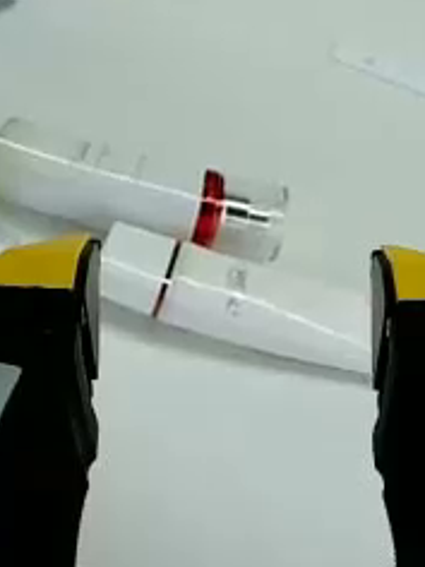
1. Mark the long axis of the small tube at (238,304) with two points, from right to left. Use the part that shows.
(381,341) and (99,252)
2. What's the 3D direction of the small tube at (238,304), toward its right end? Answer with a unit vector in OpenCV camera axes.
[0.93, 0.33, 0.12]
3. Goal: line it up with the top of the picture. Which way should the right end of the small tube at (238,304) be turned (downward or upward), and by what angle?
turn it up by 18°
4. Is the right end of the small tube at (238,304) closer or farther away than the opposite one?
farther away
